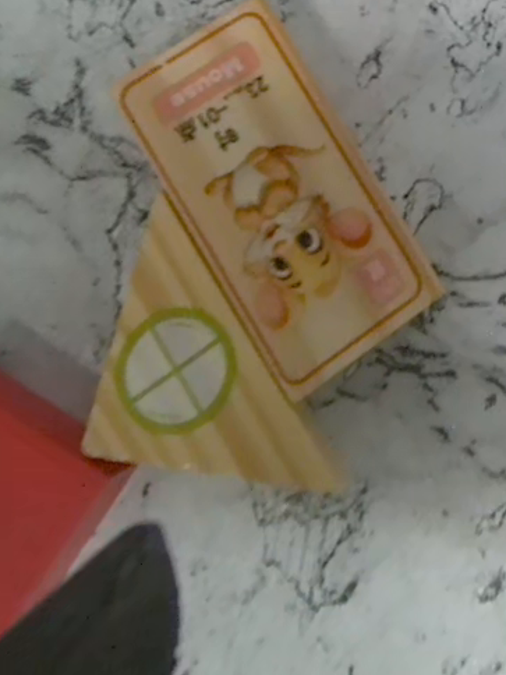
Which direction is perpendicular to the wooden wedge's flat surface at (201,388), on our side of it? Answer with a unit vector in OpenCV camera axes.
x=-0.19, y=0.05, z=-0.98

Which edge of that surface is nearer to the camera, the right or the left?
The right edge

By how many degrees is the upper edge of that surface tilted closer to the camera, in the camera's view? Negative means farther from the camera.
5

